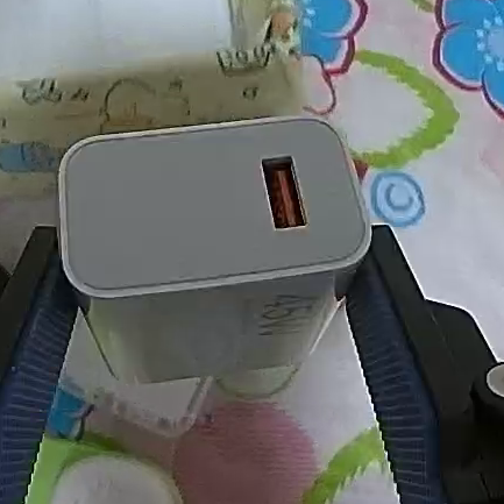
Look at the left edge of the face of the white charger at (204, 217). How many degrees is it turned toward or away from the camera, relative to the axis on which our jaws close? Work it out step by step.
Normal (right, down, forward): [0.04, -0.34, -0.94]
Line between the fingertips: [1.00, -0.01, 0.06]
Result: 1° away from the camera.
